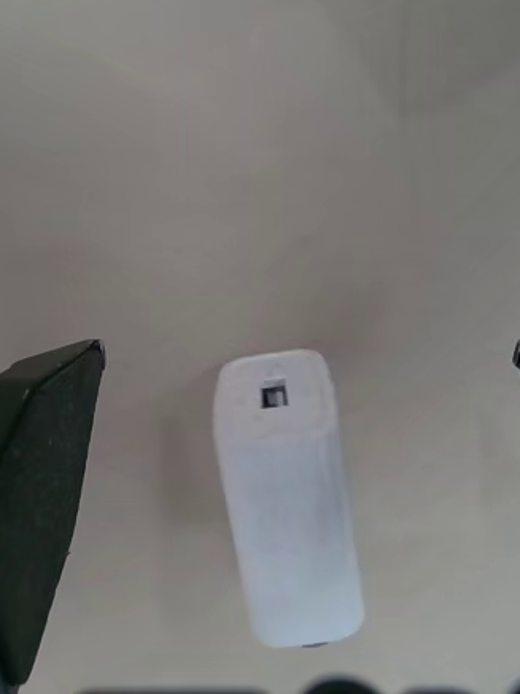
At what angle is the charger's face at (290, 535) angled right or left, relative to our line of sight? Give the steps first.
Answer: Normal (right, down, forward): x=0.01, y=0.26, z=-0.97
Result: 4° right.
